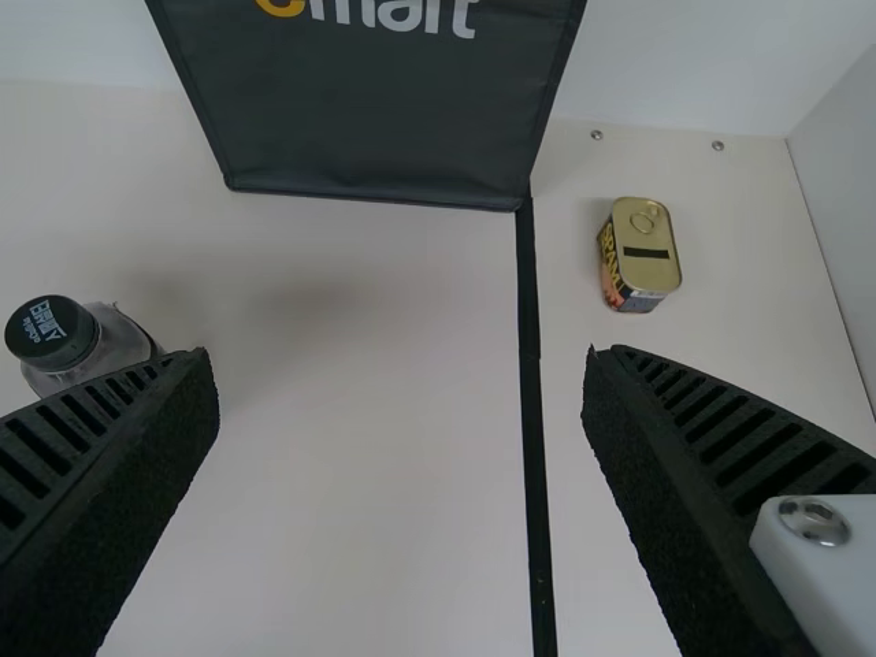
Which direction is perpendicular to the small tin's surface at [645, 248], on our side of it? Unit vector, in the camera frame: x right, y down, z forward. x=0.05, y=-0.44, z=-0.90
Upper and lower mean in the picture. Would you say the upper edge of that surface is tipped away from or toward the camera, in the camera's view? away
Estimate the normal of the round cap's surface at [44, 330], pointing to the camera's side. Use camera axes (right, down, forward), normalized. x=0.07, y=-0.44, z=-0.90
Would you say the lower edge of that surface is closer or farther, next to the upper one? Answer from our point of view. closer
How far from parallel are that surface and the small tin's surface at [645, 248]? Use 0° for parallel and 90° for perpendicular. 1 degree
